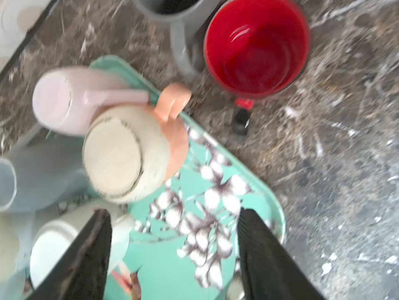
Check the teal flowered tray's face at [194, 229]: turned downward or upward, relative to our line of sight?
down
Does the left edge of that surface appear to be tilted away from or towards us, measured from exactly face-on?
away
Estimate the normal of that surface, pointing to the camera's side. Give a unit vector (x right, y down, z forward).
(-0.24, 0.14, -0.96)
